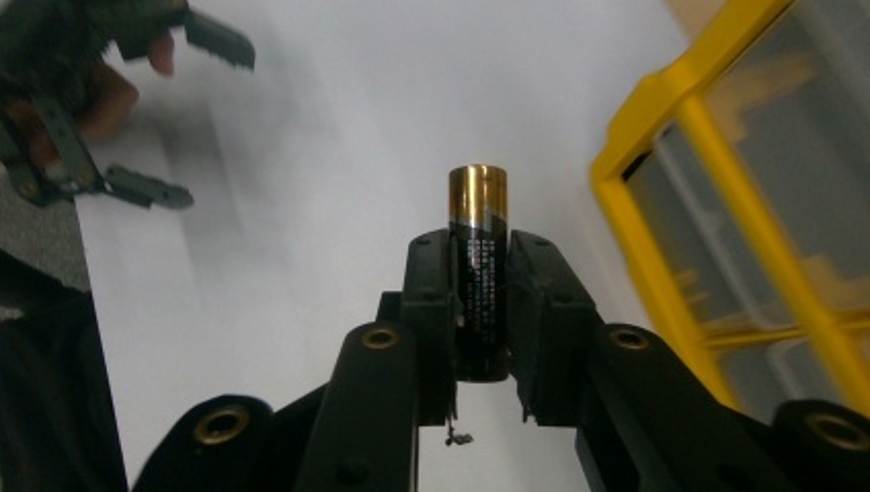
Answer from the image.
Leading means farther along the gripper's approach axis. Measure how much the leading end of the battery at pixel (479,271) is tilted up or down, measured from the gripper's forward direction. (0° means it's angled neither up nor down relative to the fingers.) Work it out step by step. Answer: Ends: upper (479,164); lower (479,380)
Axis, lower to upper (right, down, forward): (0.00, -1.00, 0.01)
Fingers: (-0.01, -0.31, 0.95)
Result: 71° up
